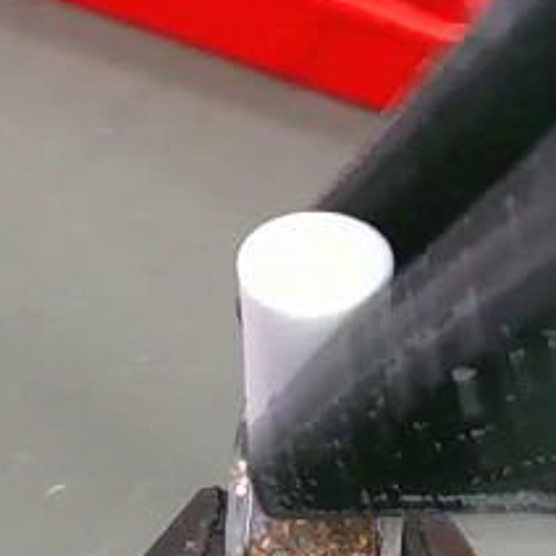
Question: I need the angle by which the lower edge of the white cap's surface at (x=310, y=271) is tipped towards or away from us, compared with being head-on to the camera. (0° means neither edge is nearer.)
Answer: Towards us by 42 deg

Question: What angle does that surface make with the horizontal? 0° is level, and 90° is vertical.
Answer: 18 deg

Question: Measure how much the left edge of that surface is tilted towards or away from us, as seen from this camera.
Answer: Towards us by 1 deg

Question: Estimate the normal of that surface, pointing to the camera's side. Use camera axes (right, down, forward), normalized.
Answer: [-0.01, -0.67, -0.75]

